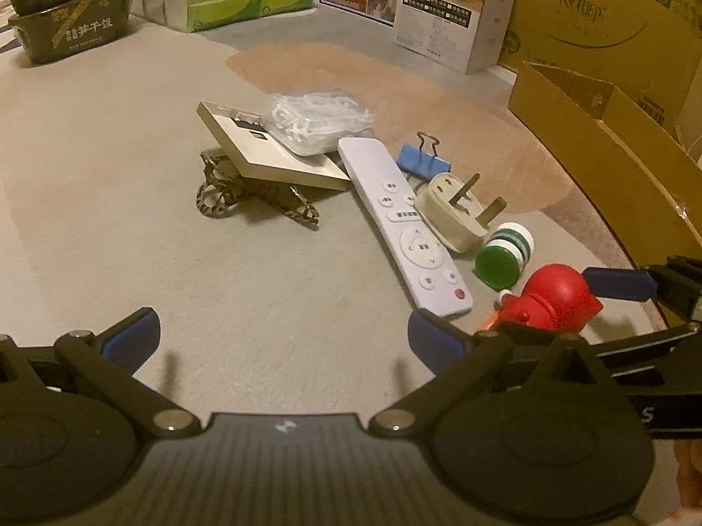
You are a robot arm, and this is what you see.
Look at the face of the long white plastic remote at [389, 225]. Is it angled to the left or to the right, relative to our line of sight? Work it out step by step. Normal (right, down, forward): x=0.26, y=-0.56, z=-0.79
Result: Right.
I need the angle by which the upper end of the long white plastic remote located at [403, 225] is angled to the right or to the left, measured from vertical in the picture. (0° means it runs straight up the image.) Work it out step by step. Ends: upper [351, 132]; lower [450, 320]
Result: Left by 28°.
